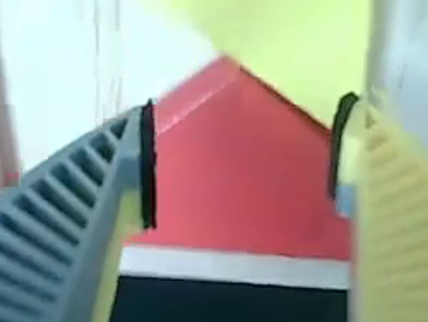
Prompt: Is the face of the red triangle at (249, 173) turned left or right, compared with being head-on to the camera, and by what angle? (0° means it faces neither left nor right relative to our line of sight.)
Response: 1° left.

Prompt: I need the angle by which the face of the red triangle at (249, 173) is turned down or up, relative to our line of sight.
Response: 47° down.

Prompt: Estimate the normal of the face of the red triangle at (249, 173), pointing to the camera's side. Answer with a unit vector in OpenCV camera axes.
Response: [-0.05, 0.72, -0.69]

